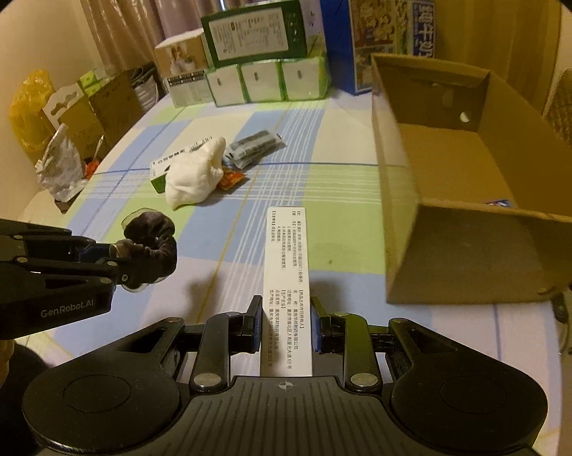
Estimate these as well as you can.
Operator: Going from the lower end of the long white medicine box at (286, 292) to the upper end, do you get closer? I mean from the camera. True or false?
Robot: false
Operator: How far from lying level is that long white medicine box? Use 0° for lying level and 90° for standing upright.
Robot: 1 degree
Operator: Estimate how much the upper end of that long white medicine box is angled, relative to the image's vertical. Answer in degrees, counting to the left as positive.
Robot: 1
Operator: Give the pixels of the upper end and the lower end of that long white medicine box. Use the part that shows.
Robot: (284, 206) and (287, 376)
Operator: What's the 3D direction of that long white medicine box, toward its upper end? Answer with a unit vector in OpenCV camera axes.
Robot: x=-0.02, y=-0.78, z=0.62
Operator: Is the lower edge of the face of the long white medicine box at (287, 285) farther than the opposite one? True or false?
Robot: false
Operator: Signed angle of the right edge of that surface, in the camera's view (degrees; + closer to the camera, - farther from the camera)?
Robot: 0
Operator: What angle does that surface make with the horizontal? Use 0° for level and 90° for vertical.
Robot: 8 degrees
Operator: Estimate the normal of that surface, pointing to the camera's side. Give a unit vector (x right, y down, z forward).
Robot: x=-0.01, y=-0.62, z=-0.79
